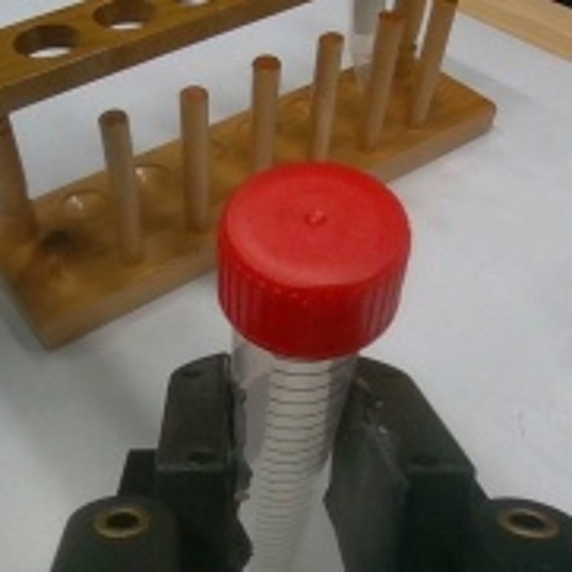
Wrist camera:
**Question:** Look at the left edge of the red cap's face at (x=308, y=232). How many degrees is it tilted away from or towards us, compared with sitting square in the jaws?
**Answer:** 2 deg away from us

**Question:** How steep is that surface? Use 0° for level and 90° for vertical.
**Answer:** 4 deg

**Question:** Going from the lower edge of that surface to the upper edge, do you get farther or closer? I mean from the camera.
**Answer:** farther

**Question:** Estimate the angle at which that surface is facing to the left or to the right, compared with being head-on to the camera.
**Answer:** 7 deg to the right

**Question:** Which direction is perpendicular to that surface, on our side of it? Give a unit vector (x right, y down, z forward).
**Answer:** (0.06, -0.66, -0.75)

